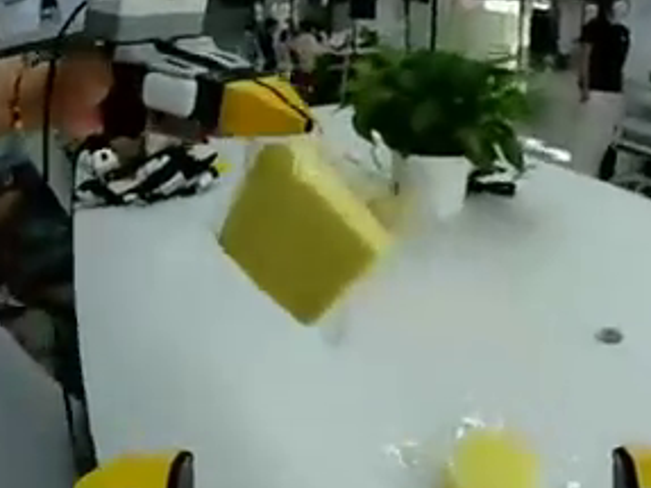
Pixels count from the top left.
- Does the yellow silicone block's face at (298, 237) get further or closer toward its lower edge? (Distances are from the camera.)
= further
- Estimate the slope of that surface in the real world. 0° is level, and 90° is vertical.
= 77 deg
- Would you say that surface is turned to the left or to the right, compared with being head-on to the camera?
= to the left
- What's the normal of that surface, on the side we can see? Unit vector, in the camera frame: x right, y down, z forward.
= x=-0.47, y=0.19, z=-0.86
